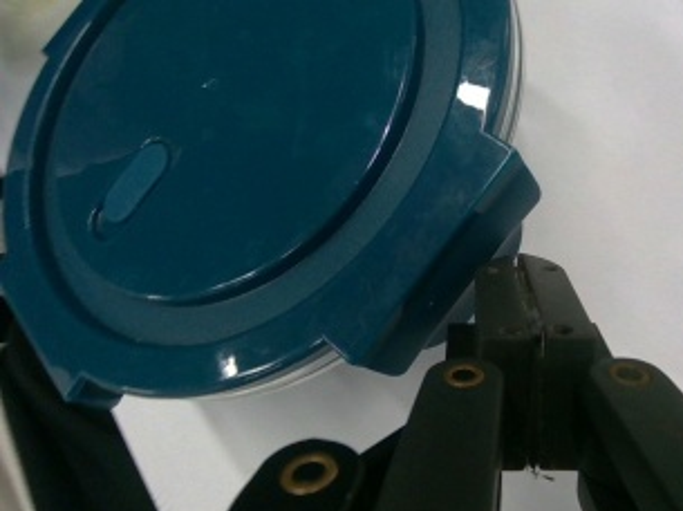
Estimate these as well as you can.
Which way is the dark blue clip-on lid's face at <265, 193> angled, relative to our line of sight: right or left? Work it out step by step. Normal (right, down, forward): (-0.48, -0.23, -0.85)
Result: Left
